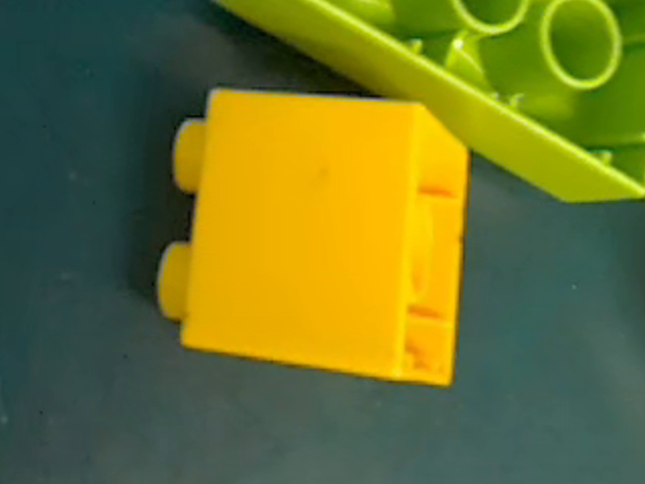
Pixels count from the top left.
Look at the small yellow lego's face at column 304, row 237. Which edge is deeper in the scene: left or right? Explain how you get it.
Normal (right, down, forward): [-0.22, -0.08, -0.97]
Result: Left
